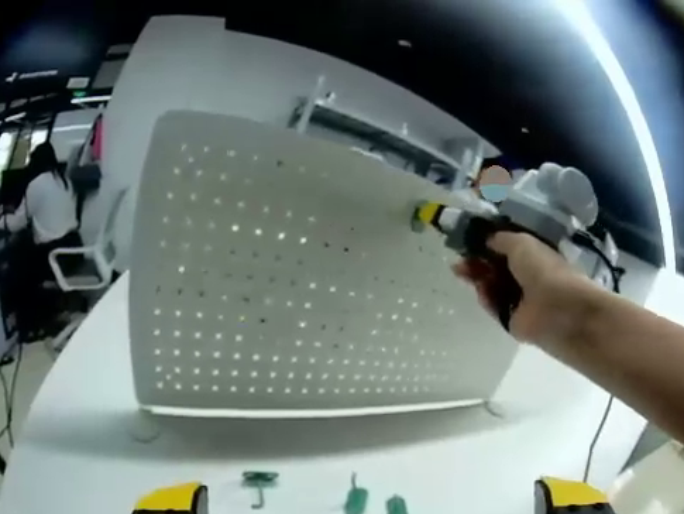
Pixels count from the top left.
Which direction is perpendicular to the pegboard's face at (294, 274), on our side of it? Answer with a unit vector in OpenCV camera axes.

(0.34, 0.26, -0.90)

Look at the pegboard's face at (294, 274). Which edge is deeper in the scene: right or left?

right

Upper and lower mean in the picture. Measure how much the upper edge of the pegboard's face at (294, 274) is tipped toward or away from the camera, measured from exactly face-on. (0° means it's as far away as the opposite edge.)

toward by 18 degrees

